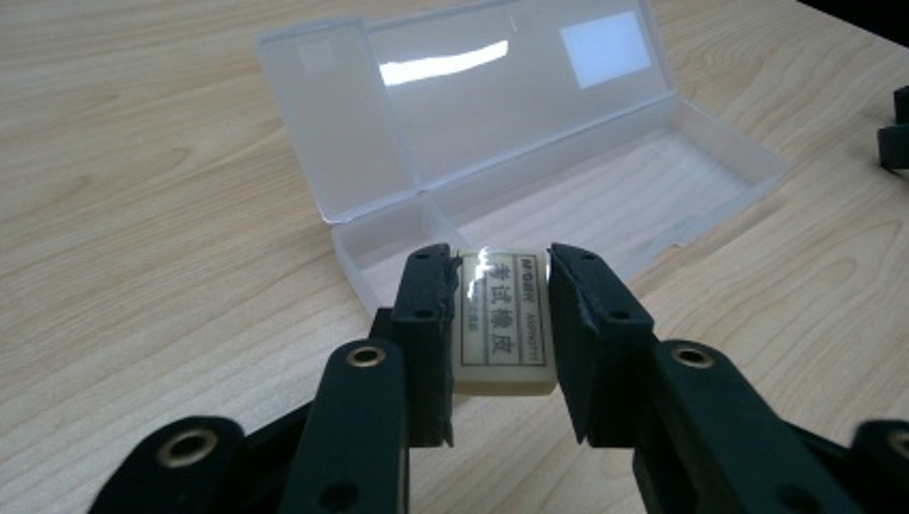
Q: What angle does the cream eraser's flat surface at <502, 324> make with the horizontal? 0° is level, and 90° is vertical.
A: 4°.
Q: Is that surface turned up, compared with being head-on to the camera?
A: Yes.
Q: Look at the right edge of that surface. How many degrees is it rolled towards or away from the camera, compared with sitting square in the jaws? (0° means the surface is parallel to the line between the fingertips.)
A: 2° away from the camera.
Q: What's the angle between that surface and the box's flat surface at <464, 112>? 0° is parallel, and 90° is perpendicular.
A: 43°.
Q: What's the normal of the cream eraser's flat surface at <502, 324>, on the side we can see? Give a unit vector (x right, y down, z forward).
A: [0.03, -0.59, -0.81]
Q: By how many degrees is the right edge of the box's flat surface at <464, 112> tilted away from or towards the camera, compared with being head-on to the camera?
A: 30° away from the camera.
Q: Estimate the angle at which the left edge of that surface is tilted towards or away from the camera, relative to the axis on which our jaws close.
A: 28° towards the camera.
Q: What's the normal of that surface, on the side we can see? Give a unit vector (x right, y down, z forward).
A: [0.47, -0.01, -0.88]
